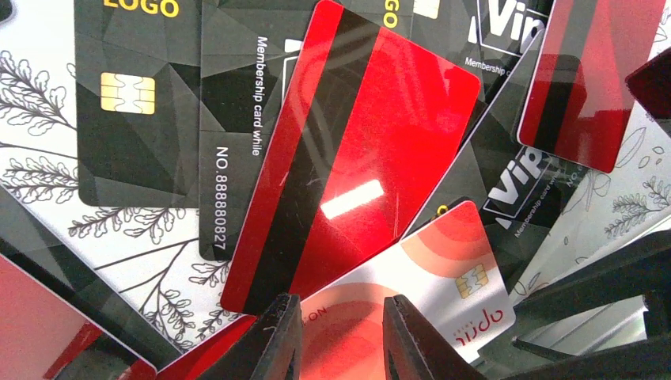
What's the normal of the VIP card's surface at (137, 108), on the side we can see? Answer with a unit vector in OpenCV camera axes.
x=0.29, y=0.16, z=-0.94
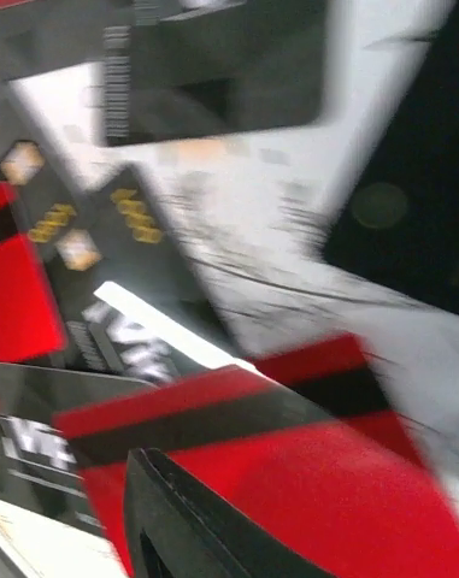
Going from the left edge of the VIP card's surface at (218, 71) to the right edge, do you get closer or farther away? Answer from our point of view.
closer
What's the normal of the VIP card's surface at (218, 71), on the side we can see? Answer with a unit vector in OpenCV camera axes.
x=-0.32, y=0.15, z=-0.93
